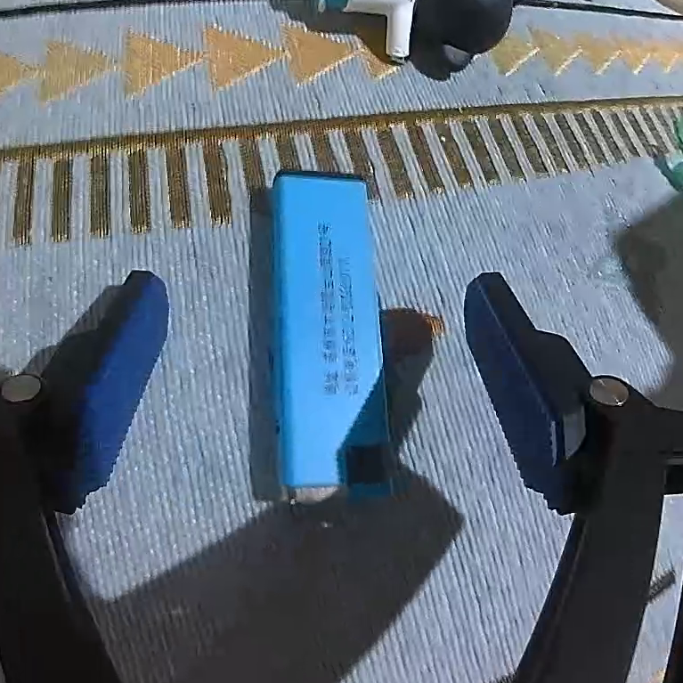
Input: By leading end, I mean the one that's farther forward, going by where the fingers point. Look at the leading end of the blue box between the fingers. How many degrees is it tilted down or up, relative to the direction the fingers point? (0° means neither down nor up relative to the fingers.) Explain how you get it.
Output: Ends: upper [316, 168]; lower [342, 499]
Axis, lower to upper (right, down, forward): x=-0.09, y=-0.98, z=0.16
Fingers: x=-0.06, y=-0.60, z=0.80
Result: Up by 44°
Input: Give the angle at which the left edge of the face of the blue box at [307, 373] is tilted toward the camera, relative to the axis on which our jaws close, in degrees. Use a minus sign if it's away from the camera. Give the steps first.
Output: Normal (right, down, forward): x=0.31, y=-0.18, z=-0.93
Line between the fingertips: x=1.00, y=-0.01, z=0.07
Result: 14
